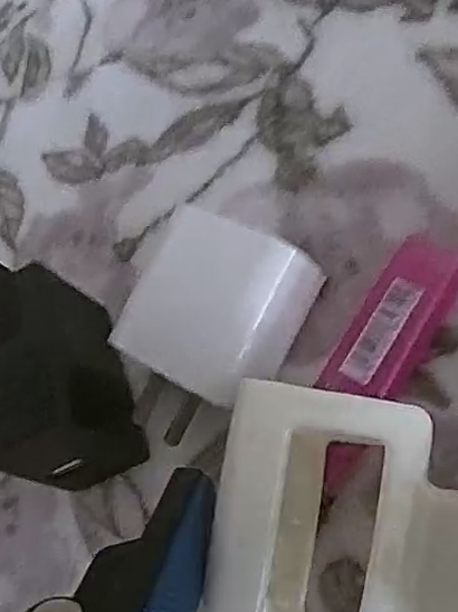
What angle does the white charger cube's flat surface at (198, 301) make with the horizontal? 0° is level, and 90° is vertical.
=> 3 degrees
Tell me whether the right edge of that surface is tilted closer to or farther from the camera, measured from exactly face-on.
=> closer to the camera
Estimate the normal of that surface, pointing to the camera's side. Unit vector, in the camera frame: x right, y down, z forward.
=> [-0.42, -0.27, -0.86]
